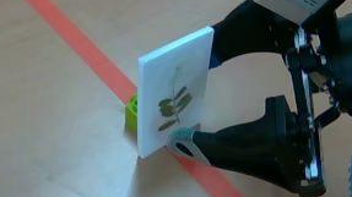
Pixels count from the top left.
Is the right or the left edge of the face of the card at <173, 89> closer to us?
Left.
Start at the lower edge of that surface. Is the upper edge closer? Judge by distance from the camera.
Yep.
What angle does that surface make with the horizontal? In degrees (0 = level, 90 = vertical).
83 deg.
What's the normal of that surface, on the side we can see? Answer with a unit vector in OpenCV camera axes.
[0.64, 0.53, -0.55]
